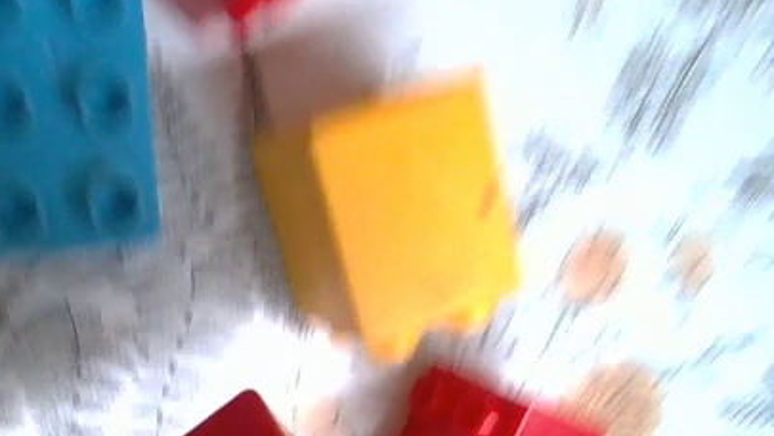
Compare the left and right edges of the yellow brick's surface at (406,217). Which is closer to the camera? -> The left edge
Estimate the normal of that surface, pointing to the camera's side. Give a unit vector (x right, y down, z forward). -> [0.45, 0.06, -0.89]
